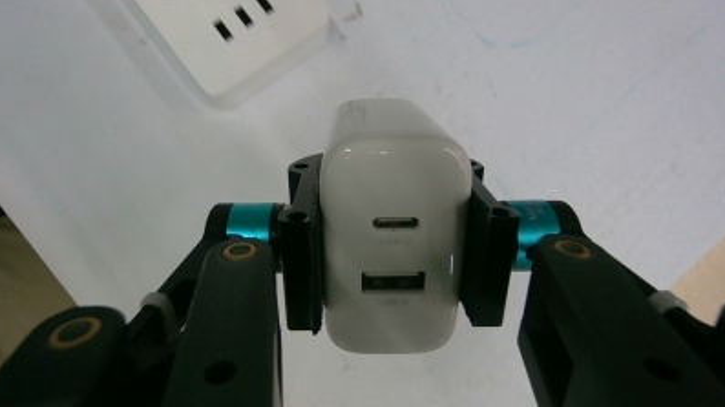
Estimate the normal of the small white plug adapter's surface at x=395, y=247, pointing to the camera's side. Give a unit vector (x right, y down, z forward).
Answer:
x=0.05, y=0.33, z=-0.94
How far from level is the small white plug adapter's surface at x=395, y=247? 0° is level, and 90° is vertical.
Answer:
22°.
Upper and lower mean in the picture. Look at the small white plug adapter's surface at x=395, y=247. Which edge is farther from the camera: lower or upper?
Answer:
Lower.
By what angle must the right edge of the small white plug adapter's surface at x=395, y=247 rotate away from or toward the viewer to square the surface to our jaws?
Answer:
0°.
